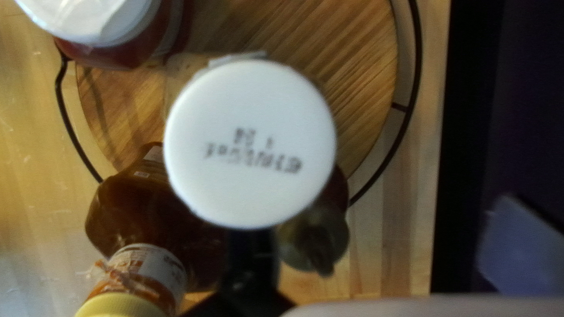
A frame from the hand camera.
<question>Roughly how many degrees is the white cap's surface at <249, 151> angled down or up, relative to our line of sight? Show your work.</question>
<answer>Normal (right, down, forward): [0.11, 0.23, -0.97]
Result: 12 degrees down.</answer>
